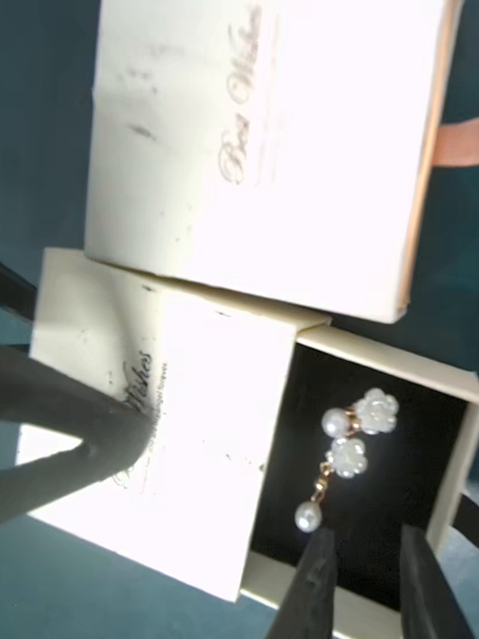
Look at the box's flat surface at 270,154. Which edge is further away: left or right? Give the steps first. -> Normal (right, down, forward): (-0.43, 0.06, -0.90)
Result: The left edge
